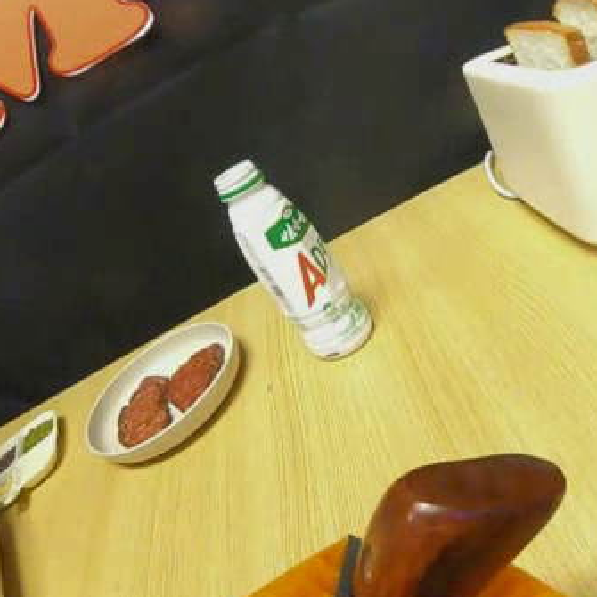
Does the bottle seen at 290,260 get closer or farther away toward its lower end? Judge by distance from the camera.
farther away
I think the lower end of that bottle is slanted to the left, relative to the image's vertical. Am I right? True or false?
false
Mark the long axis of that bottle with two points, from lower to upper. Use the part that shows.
352,353 and 229,167
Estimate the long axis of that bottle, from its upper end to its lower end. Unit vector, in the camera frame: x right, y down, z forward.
x=0.49, y=0.80, z=0.34
